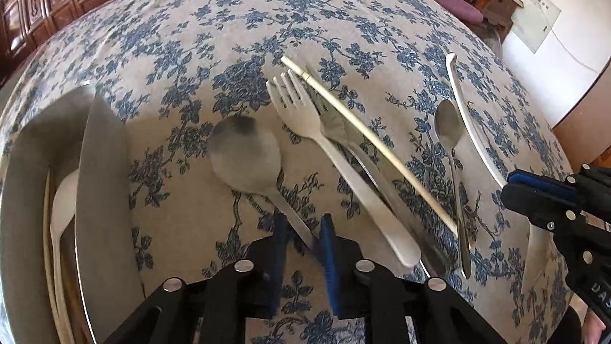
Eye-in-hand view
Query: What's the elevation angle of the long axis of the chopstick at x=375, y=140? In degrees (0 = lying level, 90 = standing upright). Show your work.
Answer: Ends: lower x=458, y=233; upper x=282, y=56
Axis, upper to lower (right, down, forward): (0.68, 0.72, -0.16)
Up: (0.08, -0.44, -0.89)
Result: 7 deg
